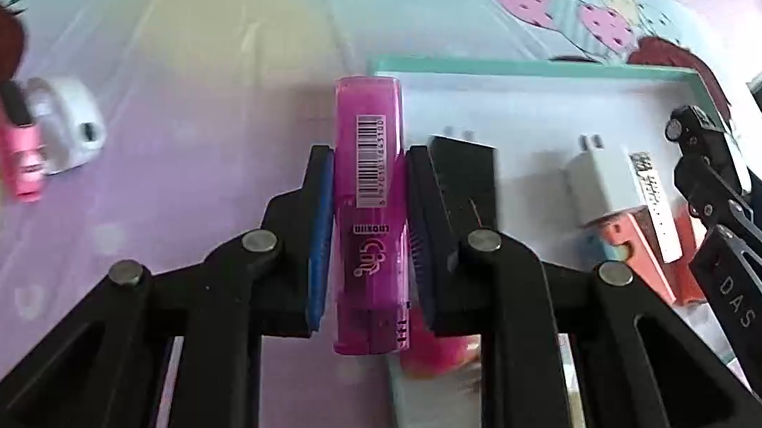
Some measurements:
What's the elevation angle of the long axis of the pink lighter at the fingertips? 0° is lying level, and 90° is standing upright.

16°

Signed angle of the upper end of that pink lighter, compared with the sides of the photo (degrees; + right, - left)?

-1

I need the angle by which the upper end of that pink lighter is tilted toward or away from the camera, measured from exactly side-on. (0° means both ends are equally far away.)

2° away from the camera

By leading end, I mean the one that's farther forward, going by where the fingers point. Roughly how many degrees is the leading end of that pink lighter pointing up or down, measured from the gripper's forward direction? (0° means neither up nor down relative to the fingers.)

51° up

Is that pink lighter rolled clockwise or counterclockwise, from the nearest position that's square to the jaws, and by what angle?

1° counterclockwise

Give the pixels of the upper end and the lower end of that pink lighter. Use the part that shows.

column 370, row 76 and column 375, row 354

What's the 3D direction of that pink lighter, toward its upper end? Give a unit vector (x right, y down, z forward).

[-0.02, -1.00, 0.03]

